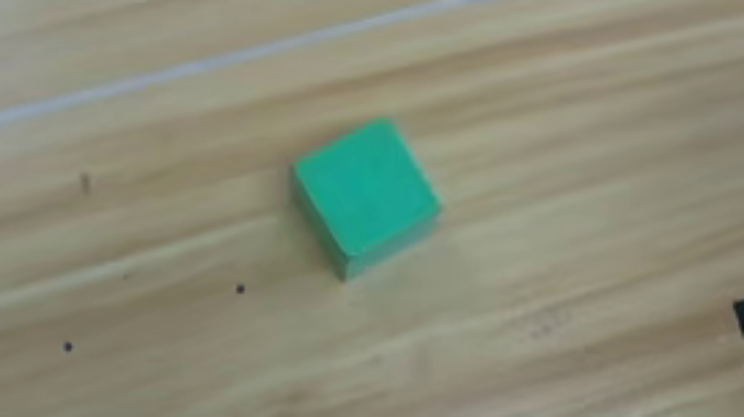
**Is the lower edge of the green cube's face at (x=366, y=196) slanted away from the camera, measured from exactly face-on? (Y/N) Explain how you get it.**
Normal (right, down, forward): [0.04, -0.27, -0.96]
Result: N

